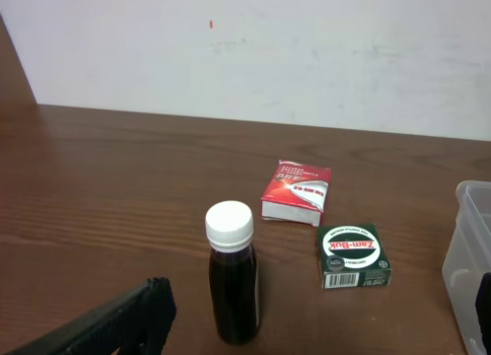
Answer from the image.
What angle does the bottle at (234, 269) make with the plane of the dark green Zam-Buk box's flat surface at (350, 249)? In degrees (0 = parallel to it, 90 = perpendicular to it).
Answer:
80°.
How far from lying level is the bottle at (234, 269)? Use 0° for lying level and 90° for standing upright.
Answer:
82°.
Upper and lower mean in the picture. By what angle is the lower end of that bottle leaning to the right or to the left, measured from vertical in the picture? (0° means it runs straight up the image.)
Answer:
Right by 4°.
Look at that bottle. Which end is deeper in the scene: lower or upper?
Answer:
Lower.
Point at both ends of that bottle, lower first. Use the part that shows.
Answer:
(239, 344) and (229, 201)
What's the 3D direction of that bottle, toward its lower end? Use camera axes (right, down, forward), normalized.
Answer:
x=0.03, y=0.91, z=0.41
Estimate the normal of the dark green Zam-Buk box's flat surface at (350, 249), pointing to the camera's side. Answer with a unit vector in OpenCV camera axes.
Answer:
x=-0.05, y=-0.82, z=-0.56
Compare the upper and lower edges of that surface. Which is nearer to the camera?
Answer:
Lower.
